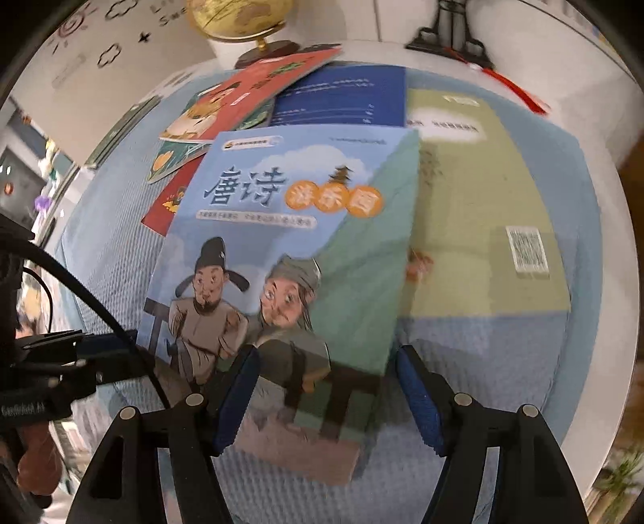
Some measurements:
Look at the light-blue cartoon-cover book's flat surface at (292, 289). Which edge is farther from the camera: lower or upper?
upper
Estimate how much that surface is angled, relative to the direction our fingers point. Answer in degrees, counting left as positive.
15
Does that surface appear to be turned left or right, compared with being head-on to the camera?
left
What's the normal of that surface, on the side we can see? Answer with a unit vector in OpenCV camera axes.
[-0.23, -0.32, -0.92]
